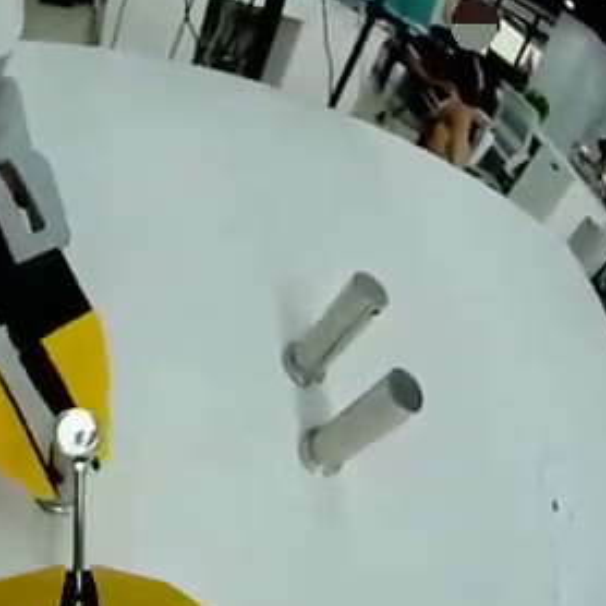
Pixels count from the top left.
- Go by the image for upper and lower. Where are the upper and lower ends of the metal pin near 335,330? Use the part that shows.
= 376,280 and 291,378
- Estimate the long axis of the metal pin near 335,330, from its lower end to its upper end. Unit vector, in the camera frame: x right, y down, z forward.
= x=0.50, y=-0.63, z=-0.60
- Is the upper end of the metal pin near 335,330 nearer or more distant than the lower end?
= nearer
